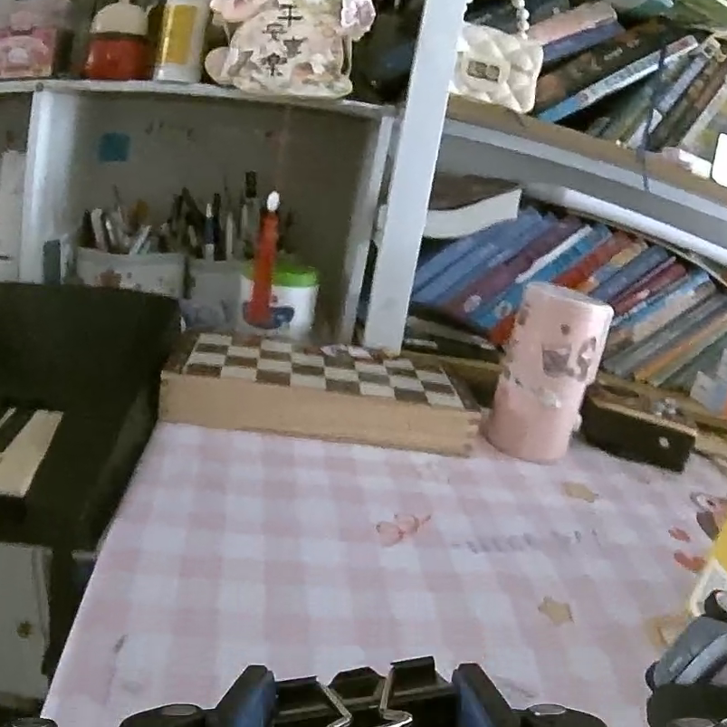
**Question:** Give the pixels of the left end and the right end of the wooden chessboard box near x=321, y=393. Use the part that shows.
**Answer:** x=162, y=367 and x=479, y=424

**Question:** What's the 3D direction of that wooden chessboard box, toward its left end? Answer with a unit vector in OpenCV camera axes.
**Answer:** (-0.98, -0.19, -0.05)

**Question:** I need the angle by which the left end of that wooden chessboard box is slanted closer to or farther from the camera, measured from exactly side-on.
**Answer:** 0°.

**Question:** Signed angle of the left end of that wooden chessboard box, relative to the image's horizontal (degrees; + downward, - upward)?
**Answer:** -10

